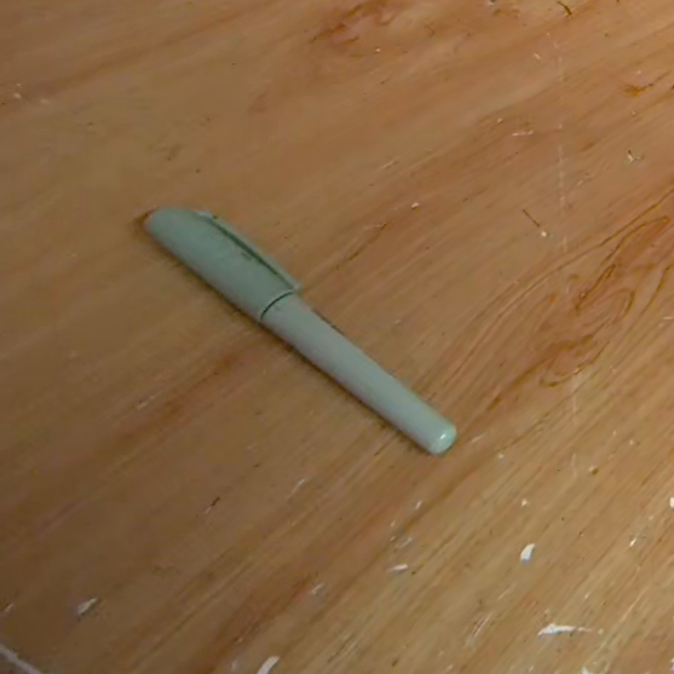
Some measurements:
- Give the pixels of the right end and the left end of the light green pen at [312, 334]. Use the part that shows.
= [448, 448] and [160, 207]
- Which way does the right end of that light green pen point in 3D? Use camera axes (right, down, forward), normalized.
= (0.64, 0.63, -0.44)
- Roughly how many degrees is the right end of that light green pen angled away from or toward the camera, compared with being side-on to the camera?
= 28 deg toward
